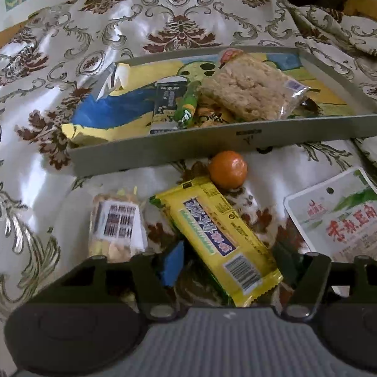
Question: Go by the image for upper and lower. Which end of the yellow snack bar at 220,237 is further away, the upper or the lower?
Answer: upper

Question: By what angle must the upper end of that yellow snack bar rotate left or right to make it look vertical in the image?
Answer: turn it 39 degrees right

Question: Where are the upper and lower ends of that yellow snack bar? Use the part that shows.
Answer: 174,179 and 267,293

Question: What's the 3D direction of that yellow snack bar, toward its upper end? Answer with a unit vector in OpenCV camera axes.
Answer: (-0.50, -0.63, 0.59)

